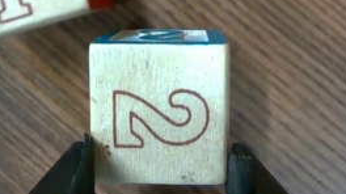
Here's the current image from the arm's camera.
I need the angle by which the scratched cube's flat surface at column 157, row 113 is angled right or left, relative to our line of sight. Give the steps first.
Normal (right, down, forward): (-0.06, 0.27, -0.96)
Result: left by 6 degrees
